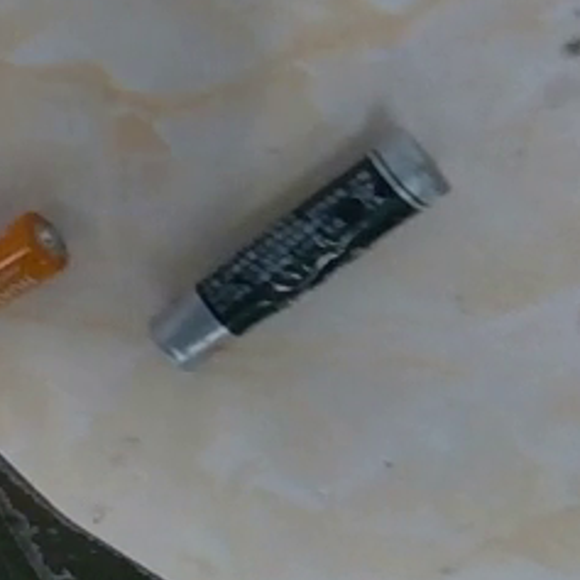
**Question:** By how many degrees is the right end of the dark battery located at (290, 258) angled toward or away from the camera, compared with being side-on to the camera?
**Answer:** Toward the camera by 16 degrees.

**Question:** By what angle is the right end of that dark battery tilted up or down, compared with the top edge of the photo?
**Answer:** Up by 36 degrees.

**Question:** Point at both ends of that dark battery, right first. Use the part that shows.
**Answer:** (428, 156) and (163, 351)

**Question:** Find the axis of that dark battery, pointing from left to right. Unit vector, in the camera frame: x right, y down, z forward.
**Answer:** [0.76, -0.59, -0.28]

